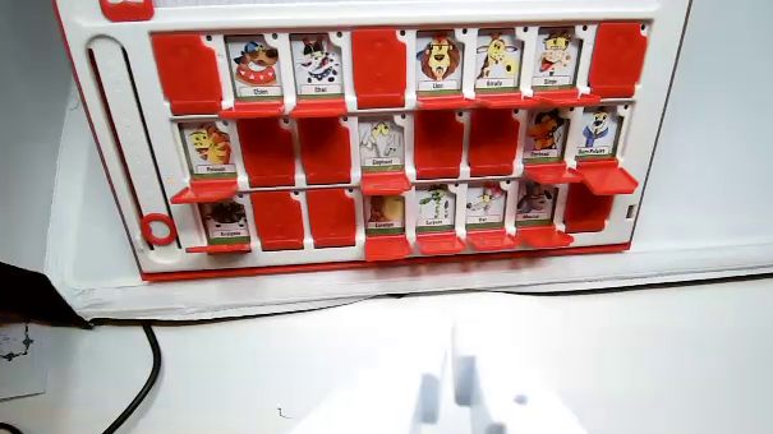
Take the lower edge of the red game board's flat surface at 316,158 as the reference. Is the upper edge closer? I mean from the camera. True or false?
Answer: true
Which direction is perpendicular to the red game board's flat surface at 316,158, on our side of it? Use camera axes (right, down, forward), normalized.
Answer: x=0.07, y=0.35, z=-0.94
